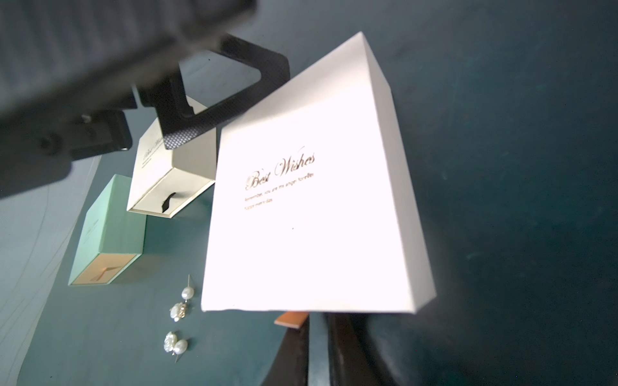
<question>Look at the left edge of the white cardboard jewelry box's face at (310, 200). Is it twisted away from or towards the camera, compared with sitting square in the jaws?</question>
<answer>Away.</answer>
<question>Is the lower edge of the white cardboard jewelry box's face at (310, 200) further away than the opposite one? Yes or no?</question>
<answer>No.</answer>
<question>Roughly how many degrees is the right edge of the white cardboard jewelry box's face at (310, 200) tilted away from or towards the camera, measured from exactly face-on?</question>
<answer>Towards by 37 degrees.</answer>
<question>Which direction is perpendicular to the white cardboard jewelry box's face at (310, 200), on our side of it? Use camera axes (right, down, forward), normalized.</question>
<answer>[-0.58, -0.31, -0.76]</answer>
